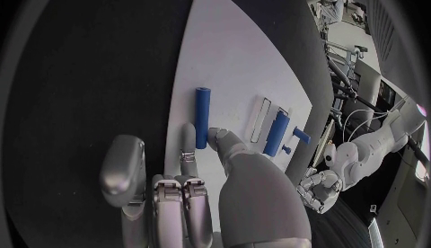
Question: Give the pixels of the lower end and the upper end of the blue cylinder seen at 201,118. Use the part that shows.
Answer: 201,148 and 202,87

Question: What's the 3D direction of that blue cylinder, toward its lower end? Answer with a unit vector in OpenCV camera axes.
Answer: [-0.08, 0.95, 0.30]

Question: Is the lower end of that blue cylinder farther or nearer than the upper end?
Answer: Farther.

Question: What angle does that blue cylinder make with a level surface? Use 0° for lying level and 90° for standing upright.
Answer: 3°.

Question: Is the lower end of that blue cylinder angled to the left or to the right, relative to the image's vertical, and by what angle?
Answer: 2° to the left.

